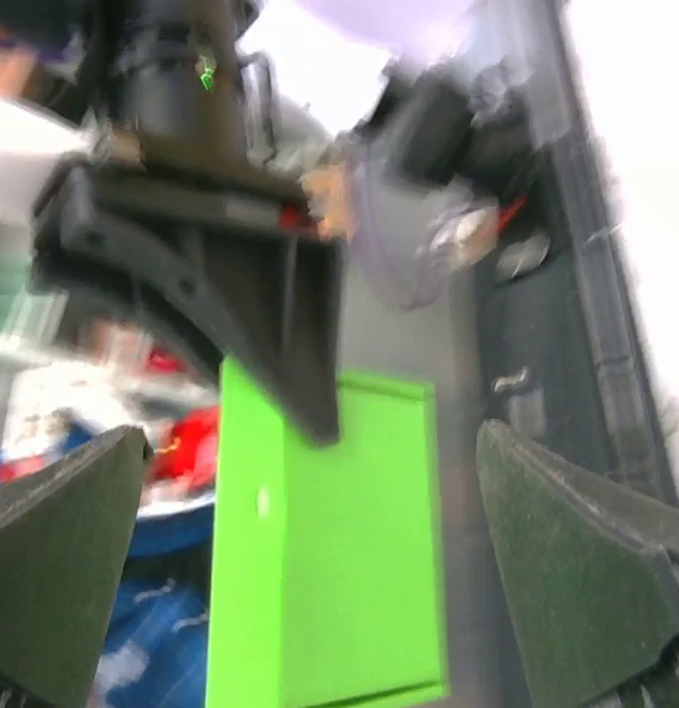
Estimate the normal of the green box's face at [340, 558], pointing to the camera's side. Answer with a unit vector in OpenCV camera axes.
(0.59, -0.24, -0.77)
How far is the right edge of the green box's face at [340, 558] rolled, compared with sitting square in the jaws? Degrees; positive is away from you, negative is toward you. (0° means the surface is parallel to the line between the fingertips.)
36
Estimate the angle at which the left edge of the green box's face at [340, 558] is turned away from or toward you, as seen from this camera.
Toward by 36°.
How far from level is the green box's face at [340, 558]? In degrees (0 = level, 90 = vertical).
86°.
